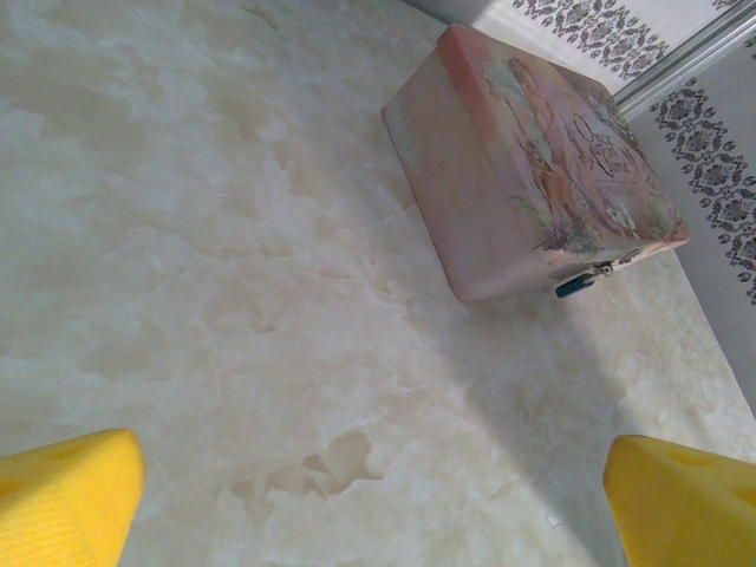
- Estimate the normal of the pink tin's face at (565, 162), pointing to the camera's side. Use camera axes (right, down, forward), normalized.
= x=0.57, y=-0.40, z=-0.72
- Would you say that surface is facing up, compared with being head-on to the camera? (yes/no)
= yes
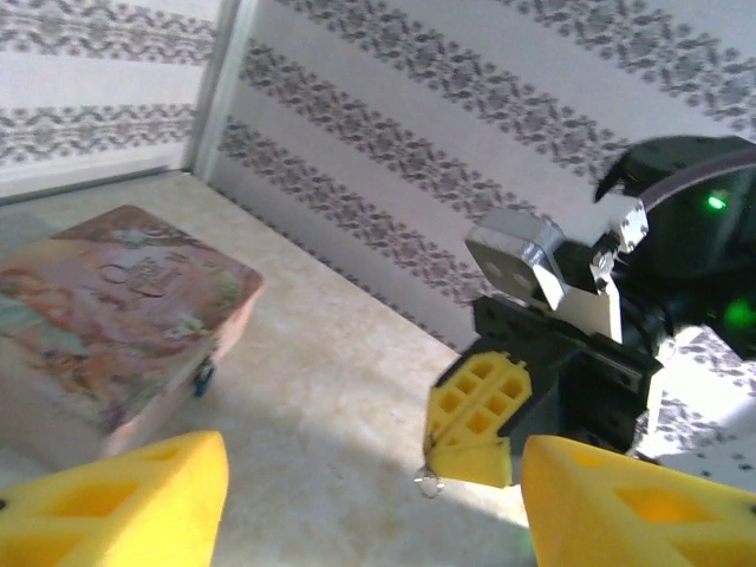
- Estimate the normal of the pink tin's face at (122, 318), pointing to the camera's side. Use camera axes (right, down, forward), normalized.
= x=0.44, y=-0.75, z=-0.49
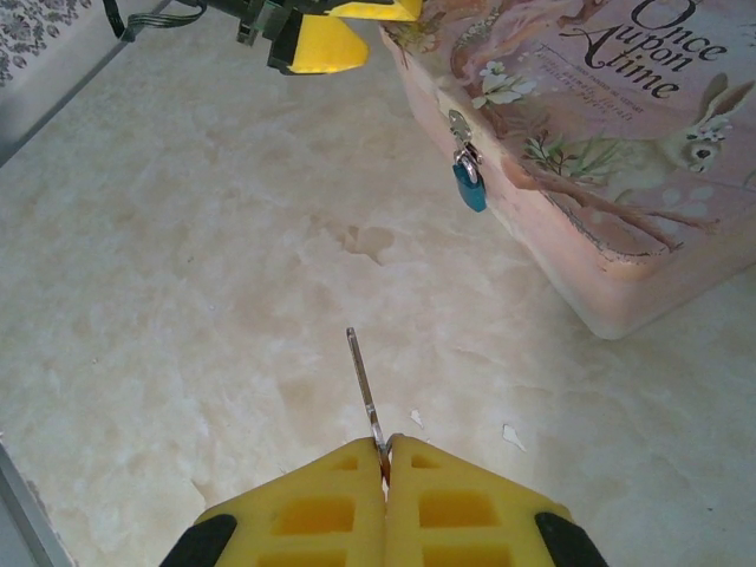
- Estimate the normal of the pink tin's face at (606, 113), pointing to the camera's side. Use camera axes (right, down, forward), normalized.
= x=-0.32, y=-0.46, z=-0.83
